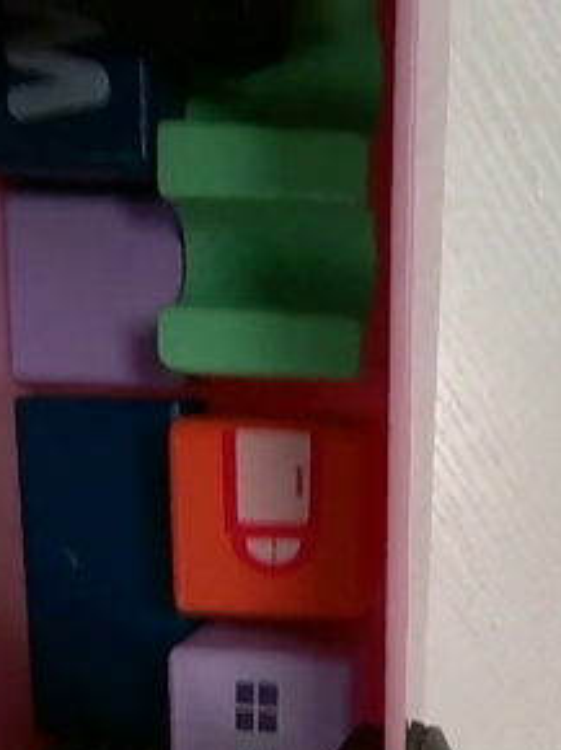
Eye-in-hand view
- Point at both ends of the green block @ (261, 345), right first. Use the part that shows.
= (361, 354) and (159, 335)
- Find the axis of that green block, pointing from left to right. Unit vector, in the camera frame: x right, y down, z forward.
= [0.98, 0.08, -0.19]
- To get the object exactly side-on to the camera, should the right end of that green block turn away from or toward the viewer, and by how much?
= turn it 12° away from the viewer
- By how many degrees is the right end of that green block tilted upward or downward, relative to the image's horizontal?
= 6° down
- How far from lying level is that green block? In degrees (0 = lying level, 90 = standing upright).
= 20°
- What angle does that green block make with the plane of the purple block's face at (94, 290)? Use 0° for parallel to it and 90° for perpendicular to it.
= 1°
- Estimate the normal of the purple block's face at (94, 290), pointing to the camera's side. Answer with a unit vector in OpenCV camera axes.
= [-0.21, 0.03, -0.98]
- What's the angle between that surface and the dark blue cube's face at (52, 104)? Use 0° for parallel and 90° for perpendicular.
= 1°
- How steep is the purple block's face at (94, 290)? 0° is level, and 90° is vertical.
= 22°
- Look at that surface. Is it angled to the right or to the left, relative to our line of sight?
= left
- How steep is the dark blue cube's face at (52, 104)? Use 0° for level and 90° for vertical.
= 24°
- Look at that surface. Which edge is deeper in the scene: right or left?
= left
